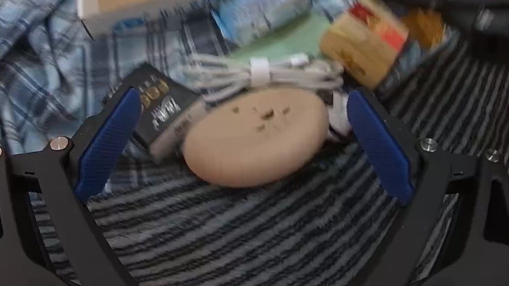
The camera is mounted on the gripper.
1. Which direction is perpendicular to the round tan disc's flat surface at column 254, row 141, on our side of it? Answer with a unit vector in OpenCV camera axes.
(-0.26, -0.79, -0.56)
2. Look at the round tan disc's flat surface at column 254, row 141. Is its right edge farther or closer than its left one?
Closer.
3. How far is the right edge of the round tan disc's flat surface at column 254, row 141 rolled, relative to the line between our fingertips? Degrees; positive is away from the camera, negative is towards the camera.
-17
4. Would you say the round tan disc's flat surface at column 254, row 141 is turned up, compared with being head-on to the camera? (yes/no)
Yes.
